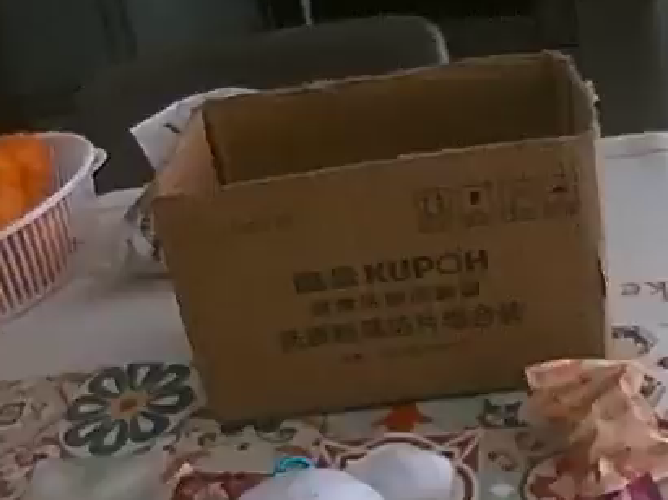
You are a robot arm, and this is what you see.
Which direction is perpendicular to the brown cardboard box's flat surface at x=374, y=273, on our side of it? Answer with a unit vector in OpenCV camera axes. [-0.08, 0.49, -0.87]
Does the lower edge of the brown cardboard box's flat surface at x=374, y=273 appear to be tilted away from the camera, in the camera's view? yes
